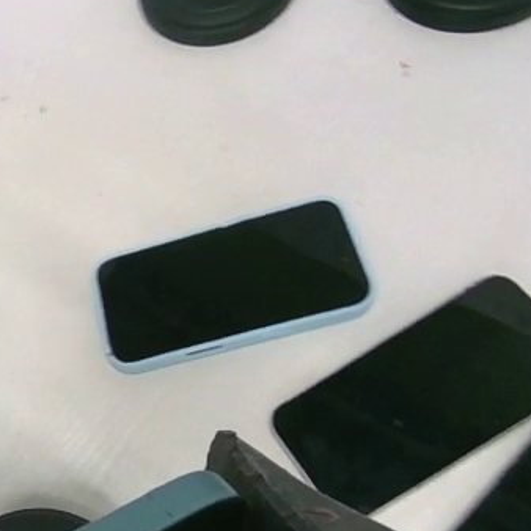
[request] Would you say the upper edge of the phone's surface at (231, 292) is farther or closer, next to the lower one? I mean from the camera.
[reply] farther
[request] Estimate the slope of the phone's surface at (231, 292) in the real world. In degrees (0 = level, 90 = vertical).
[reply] 0°
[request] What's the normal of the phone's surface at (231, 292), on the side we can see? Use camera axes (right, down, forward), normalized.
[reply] (-0.02, -0.48, -0.88)
